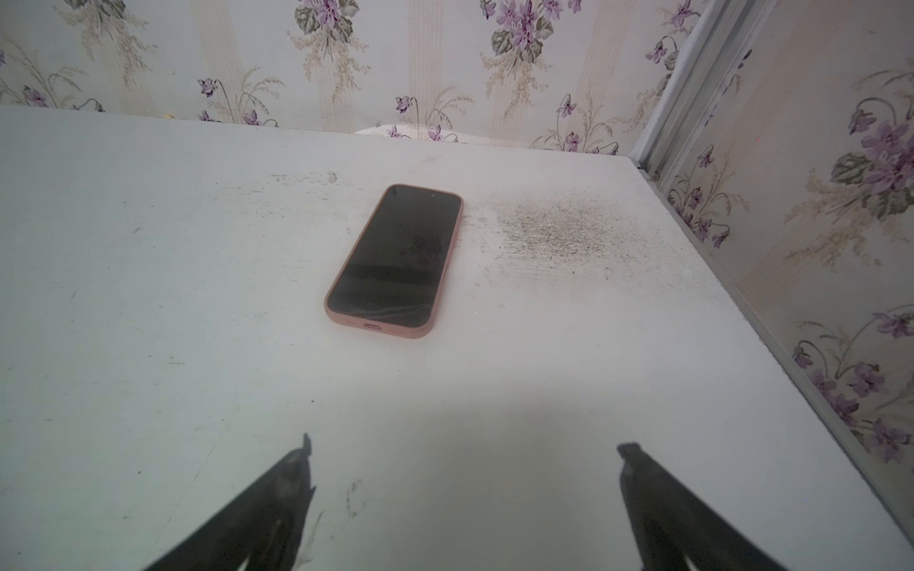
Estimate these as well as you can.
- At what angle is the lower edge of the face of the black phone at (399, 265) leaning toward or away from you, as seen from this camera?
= 45° toward me
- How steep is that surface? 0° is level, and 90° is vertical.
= 0°
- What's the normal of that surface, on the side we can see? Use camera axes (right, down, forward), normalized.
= (0.08, -0.67, -0.74)
